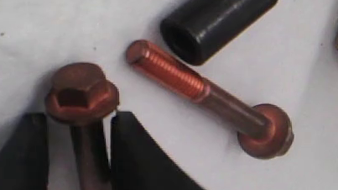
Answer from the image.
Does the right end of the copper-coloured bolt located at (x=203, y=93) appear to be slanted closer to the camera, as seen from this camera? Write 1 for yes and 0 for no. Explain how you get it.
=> Ends: right (x=290, y=147); left (x=129, y=46)
Axis, left to right (right, down, forward): x=0.63, y=0.36, z=0.69
Result: 0
